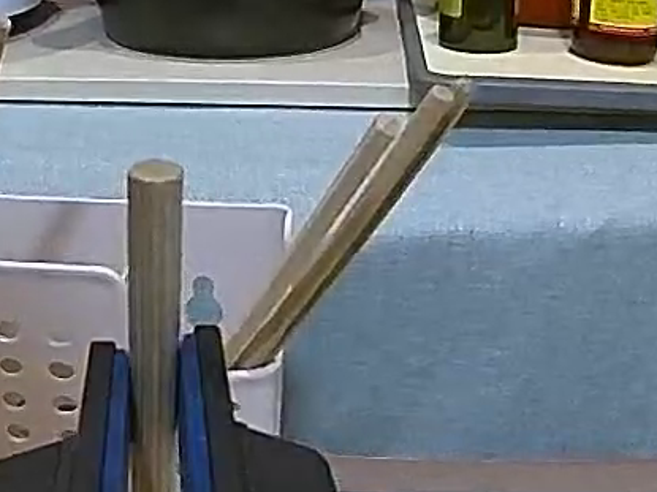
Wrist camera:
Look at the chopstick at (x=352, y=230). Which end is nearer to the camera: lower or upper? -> the upper end
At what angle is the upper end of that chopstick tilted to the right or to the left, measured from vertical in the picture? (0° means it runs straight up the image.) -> to the right by 37 deg
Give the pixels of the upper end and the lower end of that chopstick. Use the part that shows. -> (x=457, y=85) and (x=242, y=373)
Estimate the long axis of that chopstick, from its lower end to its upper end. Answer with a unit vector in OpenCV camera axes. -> (0.44, -0.59, -0.68)
